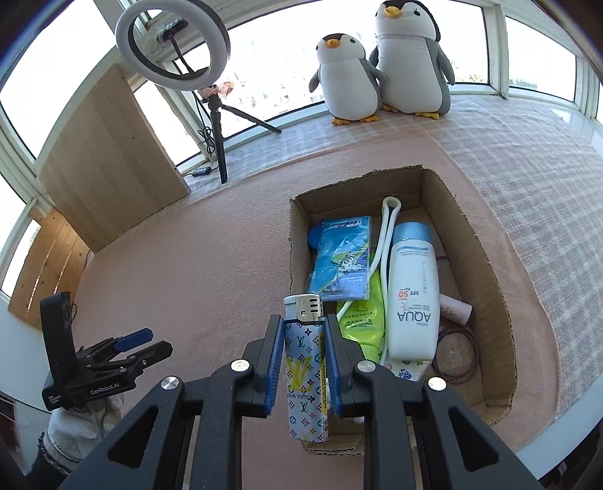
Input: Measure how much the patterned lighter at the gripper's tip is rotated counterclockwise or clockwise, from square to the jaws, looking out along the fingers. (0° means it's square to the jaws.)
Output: counterclockwise by 3 degrees
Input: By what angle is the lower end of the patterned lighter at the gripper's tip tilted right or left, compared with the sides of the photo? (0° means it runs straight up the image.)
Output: right by 2 degrees
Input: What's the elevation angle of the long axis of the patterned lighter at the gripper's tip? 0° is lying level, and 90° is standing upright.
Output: 16 degrees
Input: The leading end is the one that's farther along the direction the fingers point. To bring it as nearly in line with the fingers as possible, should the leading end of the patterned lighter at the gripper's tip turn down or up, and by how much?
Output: turn it down by 59 degrees
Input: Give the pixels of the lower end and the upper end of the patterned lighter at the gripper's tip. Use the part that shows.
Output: (308, 442) and (302, 294)
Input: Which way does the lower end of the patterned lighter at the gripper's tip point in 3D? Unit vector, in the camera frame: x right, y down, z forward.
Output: (0.04, 0.94, -0.35)
